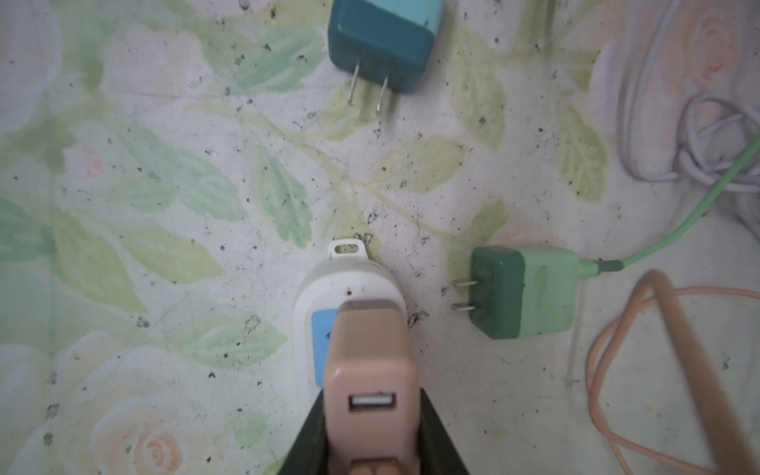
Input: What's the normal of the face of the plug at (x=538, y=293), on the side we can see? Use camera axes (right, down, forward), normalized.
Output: (0.20, 0.11, -0.97)
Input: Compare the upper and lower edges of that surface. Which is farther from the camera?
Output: lower
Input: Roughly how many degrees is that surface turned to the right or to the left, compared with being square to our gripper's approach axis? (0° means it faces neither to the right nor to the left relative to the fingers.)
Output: 10 degrees right
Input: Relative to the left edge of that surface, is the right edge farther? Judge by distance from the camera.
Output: yes
